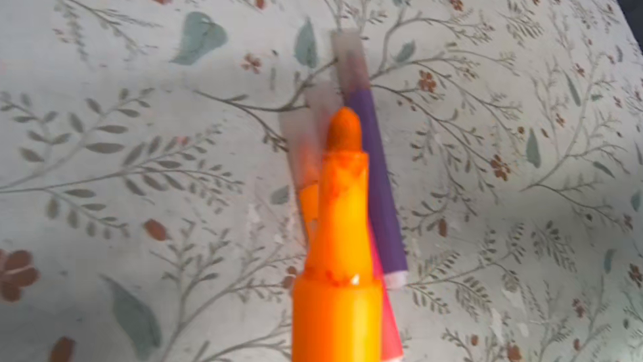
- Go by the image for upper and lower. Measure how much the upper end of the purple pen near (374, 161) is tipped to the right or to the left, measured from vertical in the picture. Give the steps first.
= Ends: upper (346, 29); lower (401, 288)
Result: left by 12°
